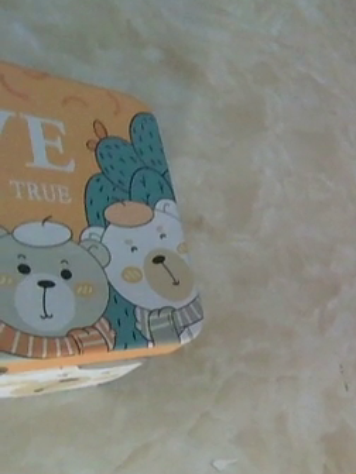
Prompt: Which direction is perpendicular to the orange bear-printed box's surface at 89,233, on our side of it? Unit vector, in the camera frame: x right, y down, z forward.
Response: x=0.48, y=-0.42, z=-0.77

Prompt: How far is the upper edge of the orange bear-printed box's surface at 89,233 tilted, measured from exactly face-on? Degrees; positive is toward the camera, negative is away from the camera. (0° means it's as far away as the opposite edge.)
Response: -27

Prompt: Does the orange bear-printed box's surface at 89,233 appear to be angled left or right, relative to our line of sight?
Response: Right.

